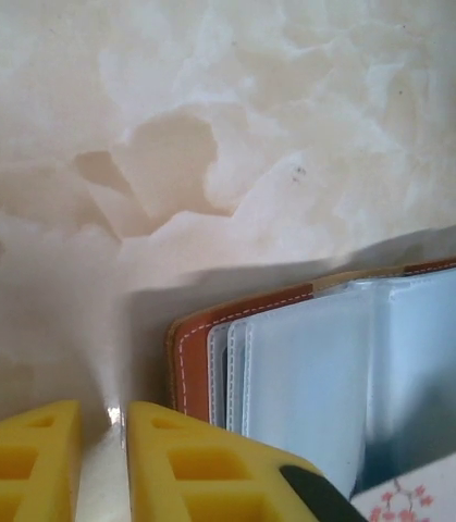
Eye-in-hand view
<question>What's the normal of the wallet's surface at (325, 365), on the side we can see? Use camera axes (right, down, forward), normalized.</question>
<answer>(0.68, 0.07, -0.73)</answer>
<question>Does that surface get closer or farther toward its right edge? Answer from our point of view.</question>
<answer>farther</answer>
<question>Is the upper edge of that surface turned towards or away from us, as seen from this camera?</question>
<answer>towards</answer>
